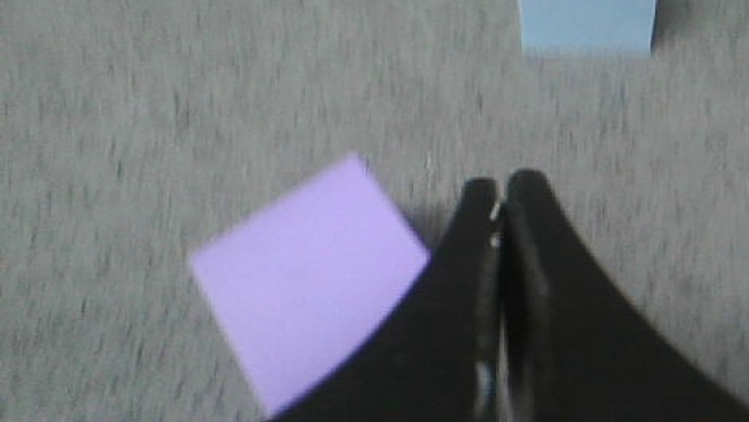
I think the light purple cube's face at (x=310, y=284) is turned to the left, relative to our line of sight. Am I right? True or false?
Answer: true
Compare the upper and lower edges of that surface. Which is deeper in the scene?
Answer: upper
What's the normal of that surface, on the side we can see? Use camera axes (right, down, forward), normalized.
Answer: [-0.18, -0.43, -0.88]
